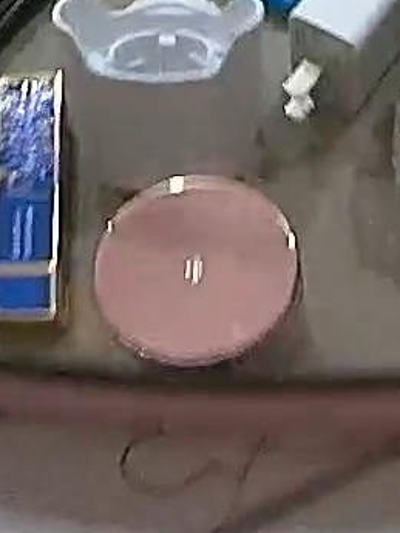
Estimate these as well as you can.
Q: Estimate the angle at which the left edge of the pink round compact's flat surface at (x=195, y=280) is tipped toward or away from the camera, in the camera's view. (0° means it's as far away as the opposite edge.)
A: away from the camera by 8°
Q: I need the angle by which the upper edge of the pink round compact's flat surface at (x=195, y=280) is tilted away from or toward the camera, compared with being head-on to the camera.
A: away from the camera by 17°
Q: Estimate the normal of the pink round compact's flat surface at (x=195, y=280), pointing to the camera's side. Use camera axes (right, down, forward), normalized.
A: (-0.12, -0.30, -0.95)
